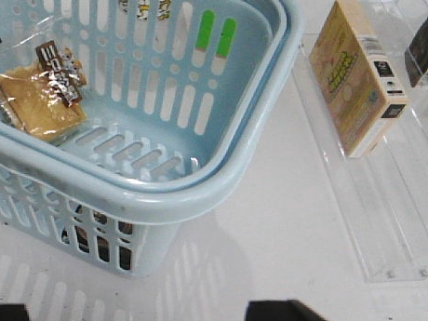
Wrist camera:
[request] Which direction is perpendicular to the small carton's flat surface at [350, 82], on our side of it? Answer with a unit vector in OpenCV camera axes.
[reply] (-0.96, 0.02, -0.27)
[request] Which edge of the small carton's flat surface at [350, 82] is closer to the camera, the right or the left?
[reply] the right edge
